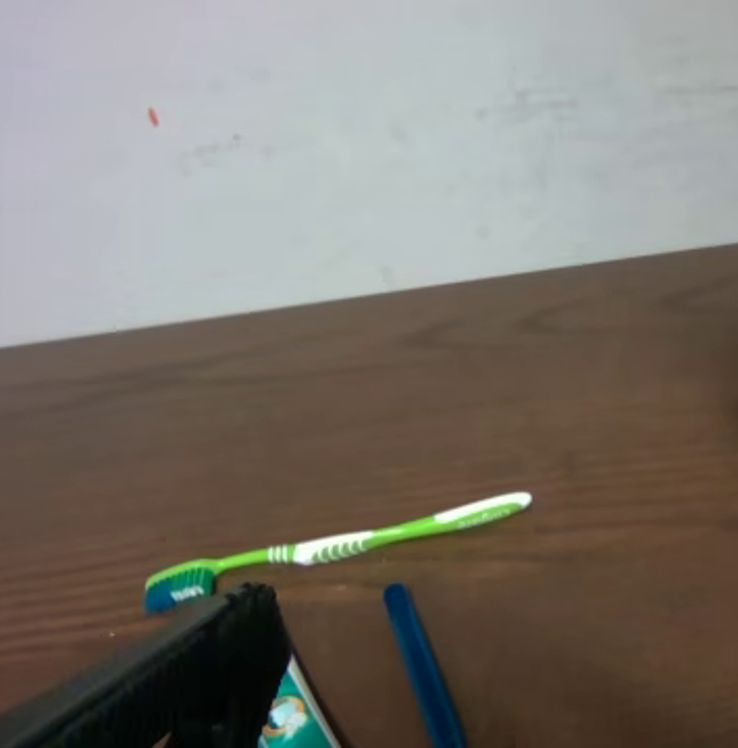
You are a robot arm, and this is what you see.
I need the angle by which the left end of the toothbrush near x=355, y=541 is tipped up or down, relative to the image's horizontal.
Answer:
Down by 12°
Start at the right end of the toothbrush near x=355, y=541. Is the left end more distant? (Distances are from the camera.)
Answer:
Yes
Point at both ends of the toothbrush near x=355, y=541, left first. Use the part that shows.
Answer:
x=142, y=587 and x=532, y=503
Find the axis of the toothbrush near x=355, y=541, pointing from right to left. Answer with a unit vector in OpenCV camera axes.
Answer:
[-0.98, 0.18, 0.12]
